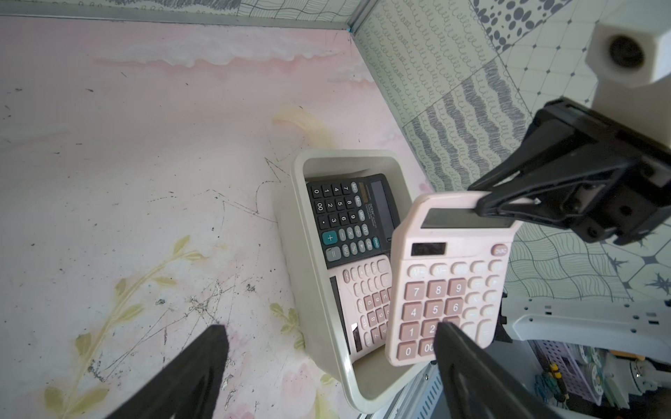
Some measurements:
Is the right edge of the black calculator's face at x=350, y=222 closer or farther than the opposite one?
farther
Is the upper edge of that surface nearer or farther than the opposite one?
farther
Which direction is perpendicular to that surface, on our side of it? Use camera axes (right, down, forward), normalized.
x=0.46, y=-0.26, z=-0.85
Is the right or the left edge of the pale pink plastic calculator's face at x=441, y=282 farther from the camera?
right
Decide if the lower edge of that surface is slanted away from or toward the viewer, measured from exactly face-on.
away
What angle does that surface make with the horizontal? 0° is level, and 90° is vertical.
33 deg
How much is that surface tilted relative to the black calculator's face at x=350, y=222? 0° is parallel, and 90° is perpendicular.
29 deg
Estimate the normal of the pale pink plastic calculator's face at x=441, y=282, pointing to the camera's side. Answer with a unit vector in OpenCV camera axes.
x=0.27, y=0.18, z=-0.95
